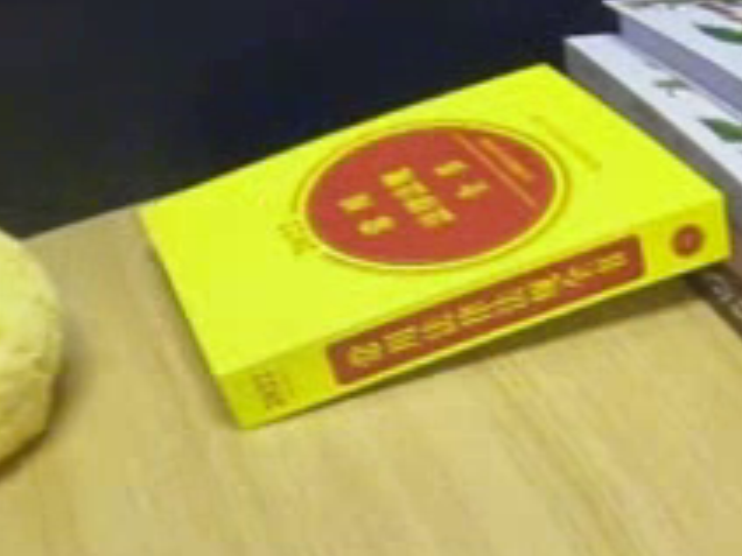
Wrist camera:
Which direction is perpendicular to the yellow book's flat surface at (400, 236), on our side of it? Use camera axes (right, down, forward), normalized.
x=-0.24, y=-0.75, z=-0.62

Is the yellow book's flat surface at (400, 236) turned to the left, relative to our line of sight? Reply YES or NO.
YES

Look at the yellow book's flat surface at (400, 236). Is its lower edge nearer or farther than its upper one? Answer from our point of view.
Nearer.

